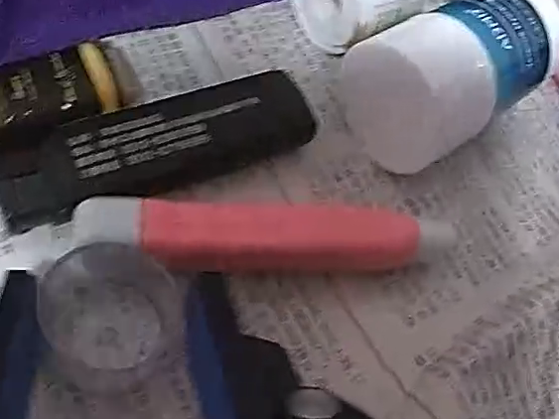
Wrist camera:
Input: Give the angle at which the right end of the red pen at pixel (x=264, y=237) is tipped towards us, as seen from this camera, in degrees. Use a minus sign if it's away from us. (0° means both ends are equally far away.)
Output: -18
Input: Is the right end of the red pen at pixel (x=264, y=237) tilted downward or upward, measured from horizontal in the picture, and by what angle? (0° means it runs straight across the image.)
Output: down by 2 deg
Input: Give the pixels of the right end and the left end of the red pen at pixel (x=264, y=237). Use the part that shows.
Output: (x=454, y=242) and (x=73, y=226)
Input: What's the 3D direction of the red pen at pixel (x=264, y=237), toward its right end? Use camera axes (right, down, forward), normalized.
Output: [0.95, 0.05, 0.30]
